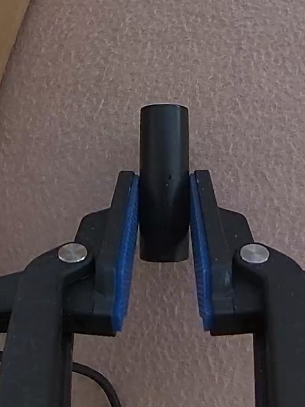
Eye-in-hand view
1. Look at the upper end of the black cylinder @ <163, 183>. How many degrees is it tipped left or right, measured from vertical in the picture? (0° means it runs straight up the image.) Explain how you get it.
Ends: upper <161, 104>; lower <165, 262>
Result: 1 deg left
